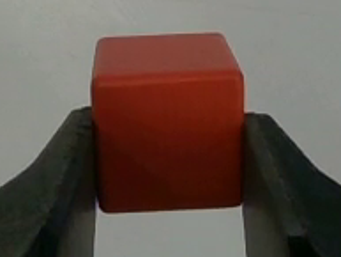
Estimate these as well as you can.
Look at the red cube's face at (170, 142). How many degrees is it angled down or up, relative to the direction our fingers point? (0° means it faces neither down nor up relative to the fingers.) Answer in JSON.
{"direction": "up", "degrees": 33}
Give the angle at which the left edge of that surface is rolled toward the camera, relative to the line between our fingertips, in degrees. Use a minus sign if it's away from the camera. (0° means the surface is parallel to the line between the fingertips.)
3
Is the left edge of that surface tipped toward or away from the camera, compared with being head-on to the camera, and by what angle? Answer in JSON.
{"direction": "toward", "degrees": 3}
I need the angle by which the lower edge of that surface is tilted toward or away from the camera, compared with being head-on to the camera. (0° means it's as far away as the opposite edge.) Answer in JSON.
{"direction": "away", "degrees": 27}
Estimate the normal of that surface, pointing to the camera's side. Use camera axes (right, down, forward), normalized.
x=0.04, y=0.44, z=-0.90
